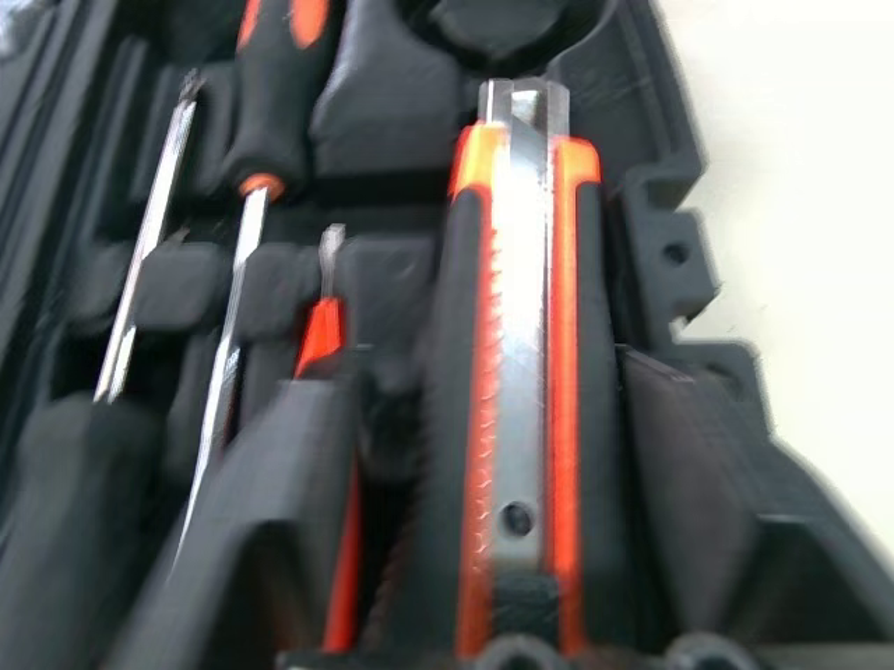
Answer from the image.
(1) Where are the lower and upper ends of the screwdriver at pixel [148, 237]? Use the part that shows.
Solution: [101, 402] and [196, 71]
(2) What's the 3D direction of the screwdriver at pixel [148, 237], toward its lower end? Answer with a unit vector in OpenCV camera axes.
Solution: x=0.03, y=0.88, z=-0.48
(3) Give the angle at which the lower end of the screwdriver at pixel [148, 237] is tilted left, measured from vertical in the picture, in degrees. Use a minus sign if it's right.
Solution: 16
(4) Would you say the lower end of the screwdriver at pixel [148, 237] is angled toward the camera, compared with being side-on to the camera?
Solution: Yep.
